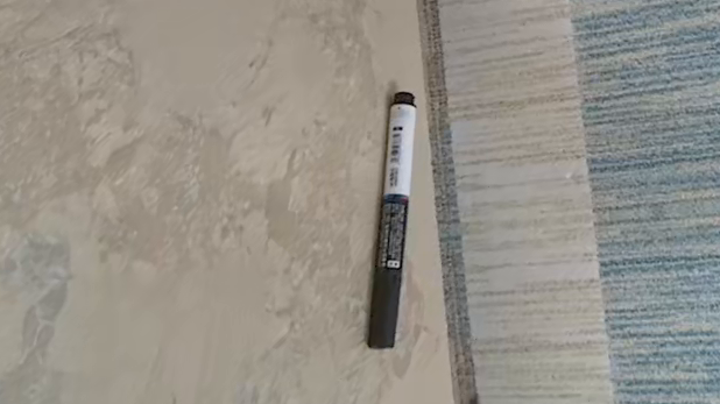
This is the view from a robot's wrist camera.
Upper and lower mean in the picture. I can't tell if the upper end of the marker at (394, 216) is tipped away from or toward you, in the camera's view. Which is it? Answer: away from me
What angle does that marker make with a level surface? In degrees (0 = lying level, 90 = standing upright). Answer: 1°
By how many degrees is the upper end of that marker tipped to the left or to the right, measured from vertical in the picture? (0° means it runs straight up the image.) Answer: 6° to the right
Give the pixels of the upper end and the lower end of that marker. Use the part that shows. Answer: (406, 92) and (380, 348)
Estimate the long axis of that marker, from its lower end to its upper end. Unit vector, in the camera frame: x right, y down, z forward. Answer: (0.09, -0.97, 0.24)
